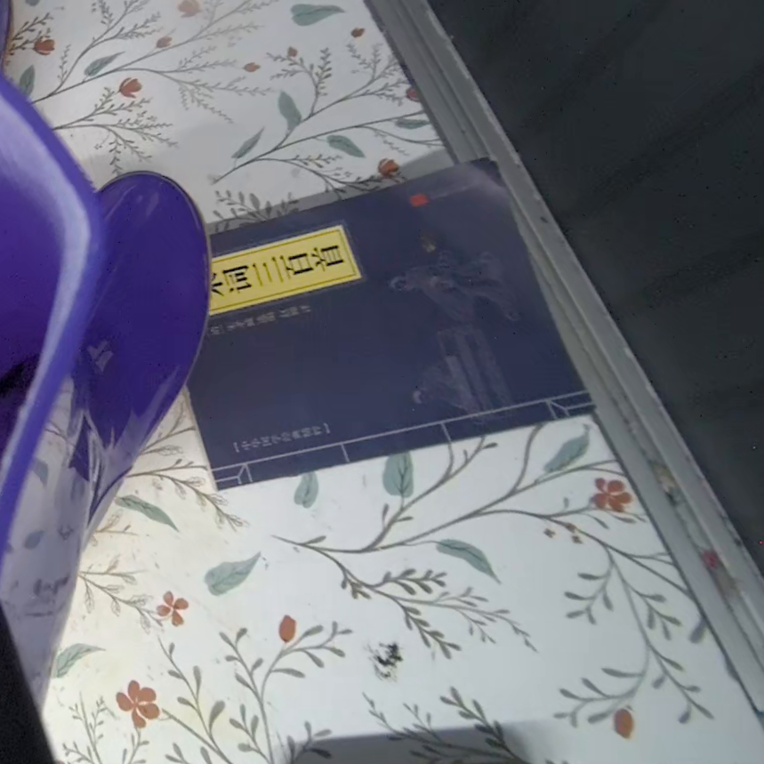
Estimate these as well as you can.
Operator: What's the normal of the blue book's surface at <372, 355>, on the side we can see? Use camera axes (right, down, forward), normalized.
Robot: [0.37, -0.16, -0.91]
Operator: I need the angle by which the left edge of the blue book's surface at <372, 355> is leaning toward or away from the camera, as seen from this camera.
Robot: Toward the camera by 22 deg.
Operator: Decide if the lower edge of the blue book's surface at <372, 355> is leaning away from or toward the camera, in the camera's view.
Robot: Toward the camera.
